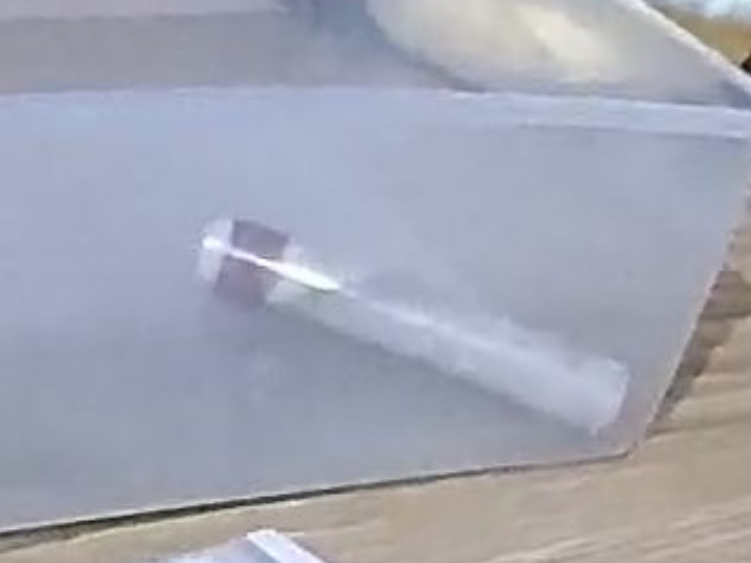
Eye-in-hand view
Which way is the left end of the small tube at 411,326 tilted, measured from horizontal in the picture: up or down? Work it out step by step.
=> Ends: left 197,249; right 622,410
Result: up
